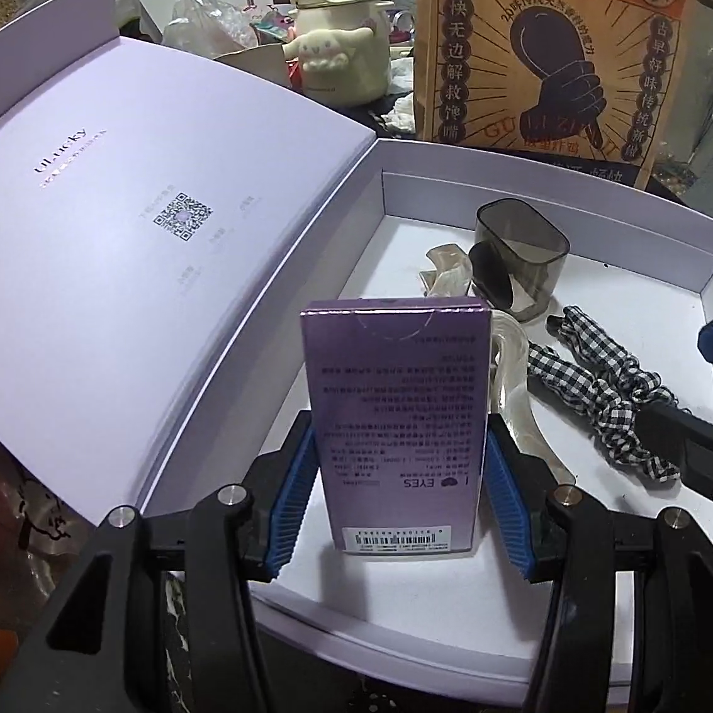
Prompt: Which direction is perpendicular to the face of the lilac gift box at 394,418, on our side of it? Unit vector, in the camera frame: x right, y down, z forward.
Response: [-0.10, 0.35, -0.93]

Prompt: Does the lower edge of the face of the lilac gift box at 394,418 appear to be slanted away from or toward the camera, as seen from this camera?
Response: Away from the camera.

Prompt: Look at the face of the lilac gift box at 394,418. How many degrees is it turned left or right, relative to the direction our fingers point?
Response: 1° left.

